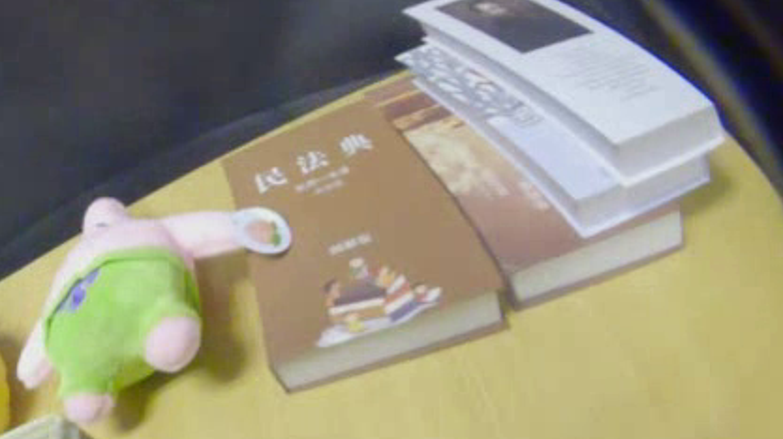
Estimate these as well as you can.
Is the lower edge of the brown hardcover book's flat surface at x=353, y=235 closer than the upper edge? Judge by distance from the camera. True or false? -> True
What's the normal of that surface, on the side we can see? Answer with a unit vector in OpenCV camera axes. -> (-0.29, -0.70, -0.65)
